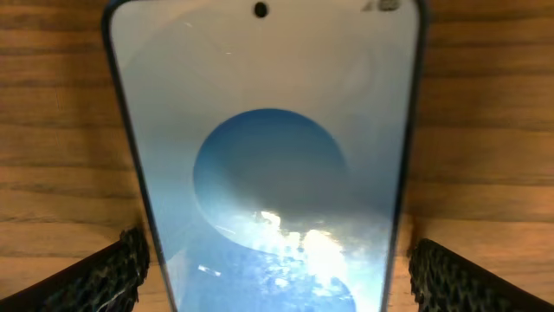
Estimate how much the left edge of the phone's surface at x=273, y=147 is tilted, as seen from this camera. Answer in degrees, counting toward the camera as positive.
-1
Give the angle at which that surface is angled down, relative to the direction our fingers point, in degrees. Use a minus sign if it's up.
-4
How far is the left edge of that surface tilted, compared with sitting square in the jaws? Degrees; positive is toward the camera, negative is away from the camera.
0
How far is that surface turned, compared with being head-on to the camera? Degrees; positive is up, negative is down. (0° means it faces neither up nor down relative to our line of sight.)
-20
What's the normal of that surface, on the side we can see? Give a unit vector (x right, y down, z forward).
x=-0.01, y=0.37, z=-0.93
